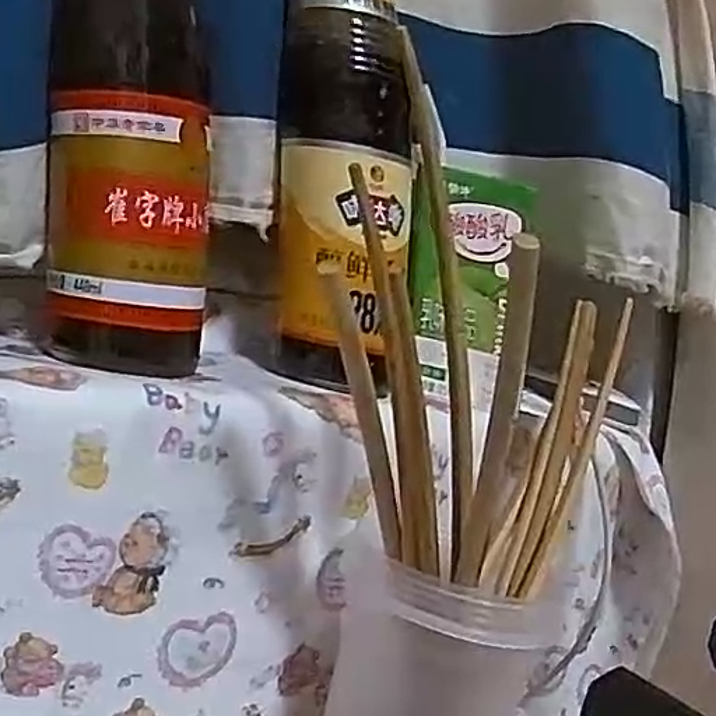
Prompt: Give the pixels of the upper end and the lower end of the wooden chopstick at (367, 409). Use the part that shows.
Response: (327, 261) and (394, 559)

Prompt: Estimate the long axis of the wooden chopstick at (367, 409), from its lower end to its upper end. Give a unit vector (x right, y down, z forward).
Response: [-0.21, -0.84, -0.51]

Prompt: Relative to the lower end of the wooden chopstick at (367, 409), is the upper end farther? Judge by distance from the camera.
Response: No.

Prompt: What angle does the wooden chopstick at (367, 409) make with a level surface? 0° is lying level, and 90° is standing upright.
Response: 56 degrees.

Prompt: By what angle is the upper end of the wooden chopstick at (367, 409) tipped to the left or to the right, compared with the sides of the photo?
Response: 13 degrees left.

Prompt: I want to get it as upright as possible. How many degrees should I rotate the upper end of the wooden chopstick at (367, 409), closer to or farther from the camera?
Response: Turn it 29 degrees farther from the camera.

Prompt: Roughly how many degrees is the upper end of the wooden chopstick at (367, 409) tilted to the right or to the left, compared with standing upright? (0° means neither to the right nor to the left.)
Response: 21 degrees left.

